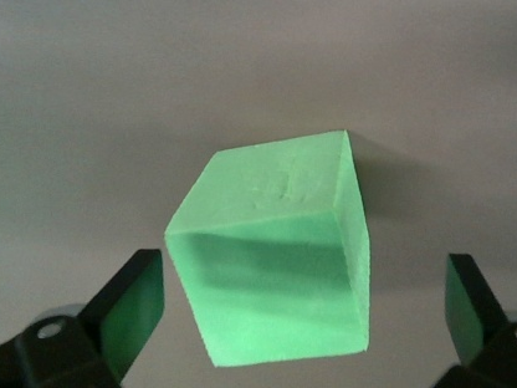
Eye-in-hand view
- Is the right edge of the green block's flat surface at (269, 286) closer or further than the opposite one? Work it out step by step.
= Normal (right, down, forward): [-0.20, 0.55, -0.81]
Result: Closer.
